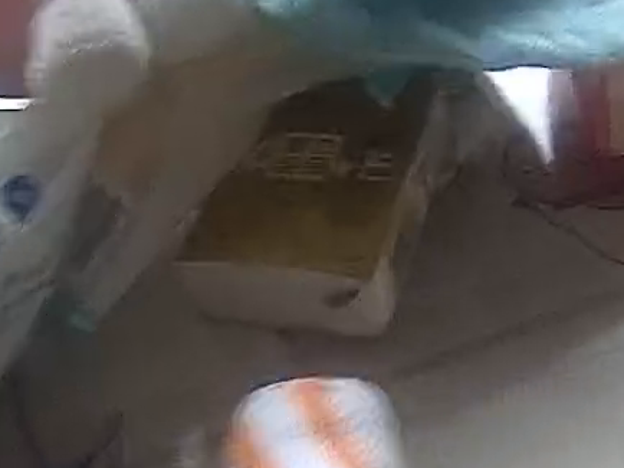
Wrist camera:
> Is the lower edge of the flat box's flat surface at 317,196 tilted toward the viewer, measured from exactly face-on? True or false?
True.
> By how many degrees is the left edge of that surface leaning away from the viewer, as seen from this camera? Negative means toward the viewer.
13
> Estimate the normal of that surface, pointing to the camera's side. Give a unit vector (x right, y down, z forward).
[-0.18, -0.57, -0.80]
